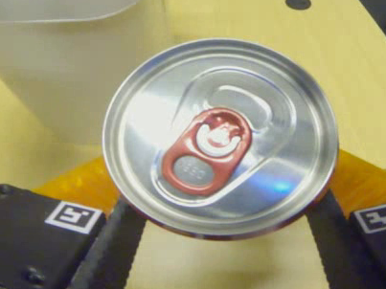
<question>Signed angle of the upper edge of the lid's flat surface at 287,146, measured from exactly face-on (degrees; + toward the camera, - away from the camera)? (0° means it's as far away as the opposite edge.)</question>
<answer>-4</answer>
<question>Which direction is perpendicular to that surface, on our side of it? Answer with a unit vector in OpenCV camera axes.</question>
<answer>(-0.16, -0.08, -0.98)</answer>
